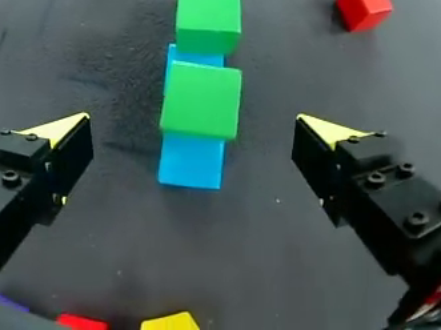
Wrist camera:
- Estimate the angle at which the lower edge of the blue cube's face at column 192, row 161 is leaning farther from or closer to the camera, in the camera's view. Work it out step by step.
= Normal (right, down, forward): x=0.12, y=0.08, z=-0.99
Result: Farther from the camera by 4 degrees
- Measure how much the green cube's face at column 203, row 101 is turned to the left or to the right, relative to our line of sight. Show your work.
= Normal (right, down, forward): x=0.12, y=0.03, z=-0.99
Result: To the right by 4 degrees
